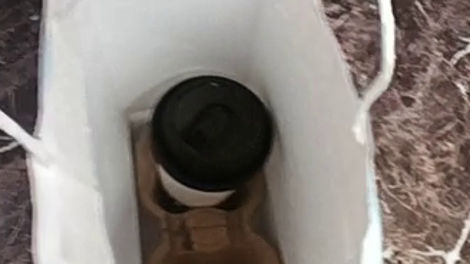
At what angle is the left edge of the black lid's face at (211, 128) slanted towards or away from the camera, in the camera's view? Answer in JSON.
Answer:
{"direction": "towards", "degrees": 2}
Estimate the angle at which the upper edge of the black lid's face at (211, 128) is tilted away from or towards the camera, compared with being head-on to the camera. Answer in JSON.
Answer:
{"direction": "away", "degrees": 15}
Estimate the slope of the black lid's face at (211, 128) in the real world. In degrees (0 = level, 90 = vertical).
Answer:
14°
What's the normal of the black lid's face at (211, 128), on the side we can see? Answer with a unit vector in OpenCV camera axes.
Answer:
[0.07, -0.26, -0.96]
